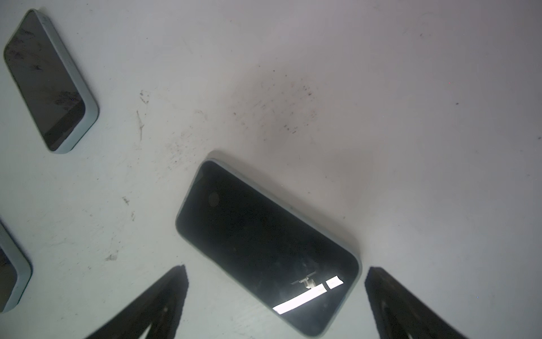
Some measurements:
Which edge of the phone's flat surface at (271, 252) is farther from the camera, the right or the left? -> Left
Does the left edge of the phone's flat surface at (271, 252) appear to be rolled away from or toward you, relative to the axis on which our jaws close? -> Away
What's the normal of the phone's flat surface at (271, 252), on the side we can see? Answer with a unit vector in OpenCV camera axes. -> [-0.26, 0.04, -0.97]
